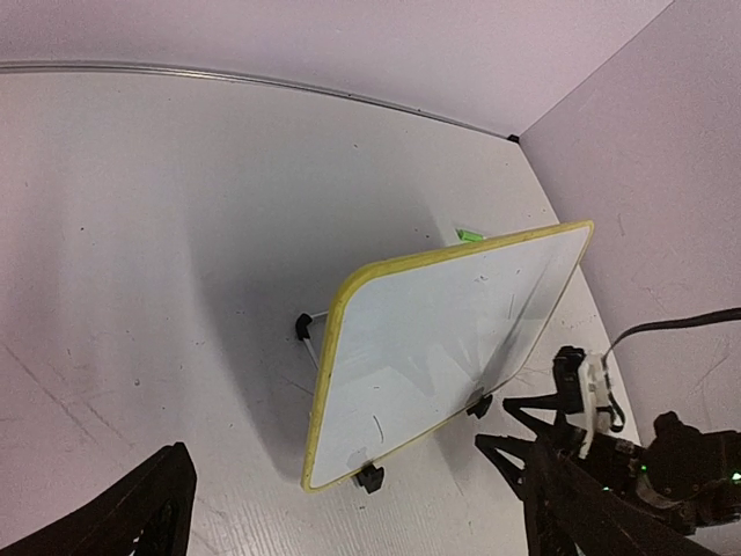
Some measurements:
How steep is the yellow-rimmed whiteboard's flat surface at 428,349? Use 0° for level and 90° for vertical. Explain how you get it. Normal (right, down, forward): x=0.58, y=0.53, z=-0.61
Up: x=0.50, y=-0.41, z=-0.76
Result: 58°
